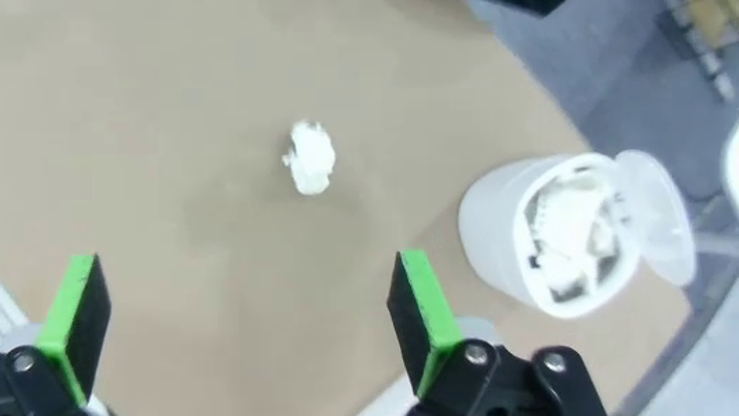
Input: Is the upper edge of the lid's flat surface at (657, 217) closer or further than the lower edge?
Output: Closer
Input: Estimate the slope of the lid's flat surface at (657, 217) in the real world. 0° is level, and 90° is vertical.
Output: 73 degrees
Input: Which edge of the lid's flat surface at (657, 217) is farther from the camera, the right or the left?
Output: Left
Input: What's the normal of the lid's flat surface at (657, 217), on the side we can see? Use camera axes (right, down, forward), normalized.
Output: (-0.95, 0.28, 0.13)
